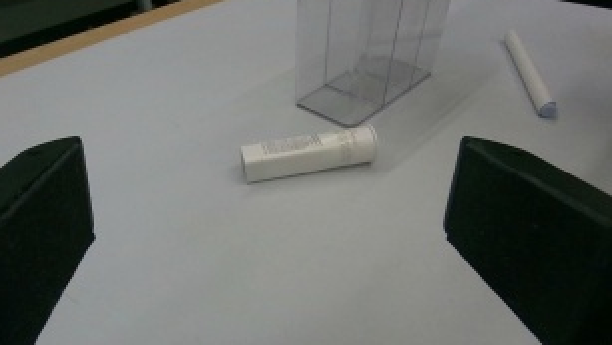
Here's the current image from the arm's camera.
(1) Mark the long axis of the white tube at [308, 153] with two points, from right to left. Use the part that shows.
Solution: [377, 142] and [243, 163]
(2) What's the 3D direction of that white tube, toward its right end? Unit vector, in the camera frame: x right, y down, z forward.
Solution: x=0.97, y=-0.15, z=0.18
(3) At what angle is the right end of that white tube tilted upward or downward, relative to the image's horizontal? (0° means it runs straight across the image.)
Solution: upward by 9 deg
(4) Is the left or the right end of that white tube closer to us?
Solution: the left end
